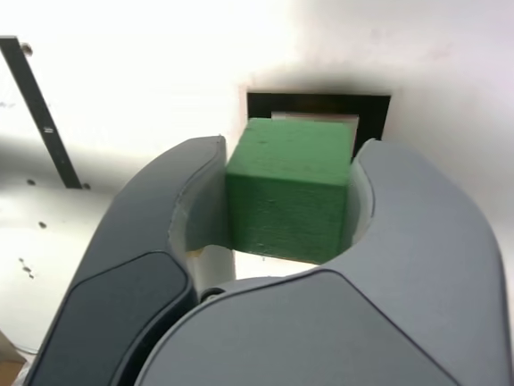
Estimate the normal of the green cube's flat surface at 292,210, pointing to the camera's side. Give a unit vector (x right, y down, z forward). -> [-0.22, 0.53, -0.82]
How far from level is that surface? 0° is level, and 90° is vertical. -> 10 degrees
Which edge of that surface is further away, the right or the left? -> the left edge
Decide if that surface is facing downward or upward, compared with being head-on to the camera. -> downward
